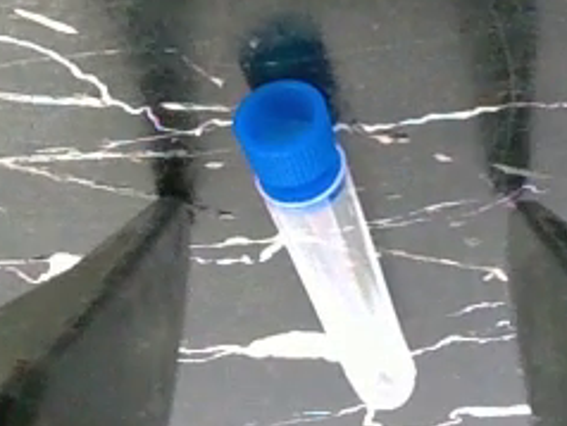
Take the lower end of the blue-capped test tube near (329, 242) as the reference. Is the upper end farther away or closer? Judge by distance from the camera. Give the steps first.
Ends: upper (267, 83); lower (394, 408)
Axis, lower to upper (right, down, forward): [-0.24, -0.53, -0.81]
Result: closer
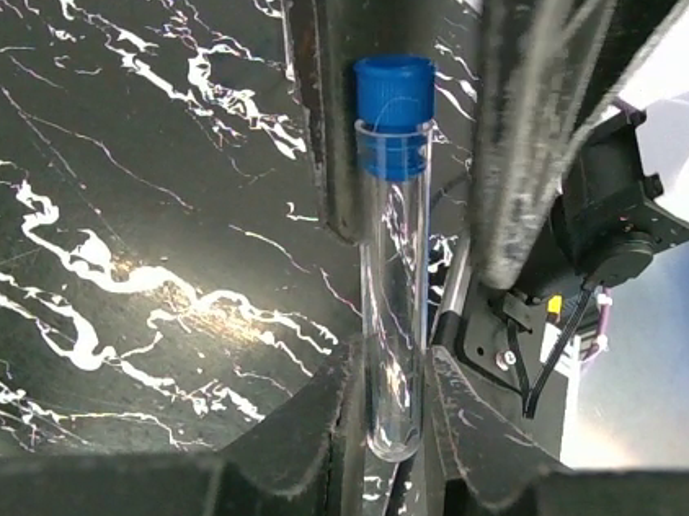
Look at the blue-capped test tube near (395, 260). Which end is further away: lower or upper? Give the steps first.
Ends: upper (395, 56); lower (396, 461)
Axis, lower to upper (right, down, forward): [-0.04, -0.88, -0.48]
Result: lower
